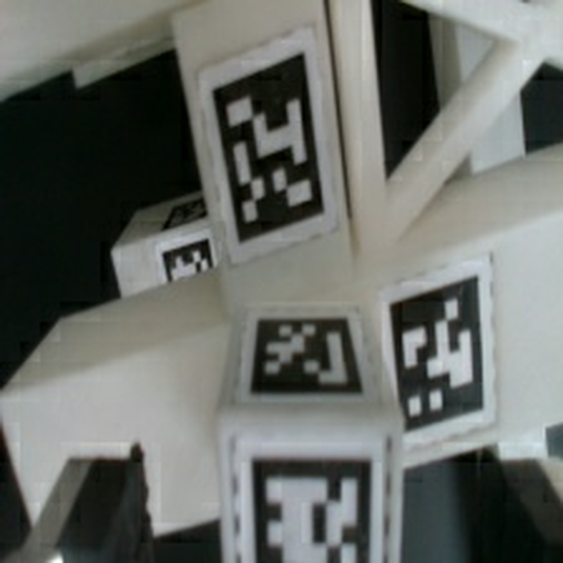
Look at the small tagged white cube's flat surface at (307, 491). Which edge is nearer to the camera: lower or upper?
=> The upper edge.
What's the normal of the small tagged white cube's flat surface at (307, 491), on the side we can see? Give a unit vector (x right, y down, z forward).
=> (-0.04, 0.36, -0.93)
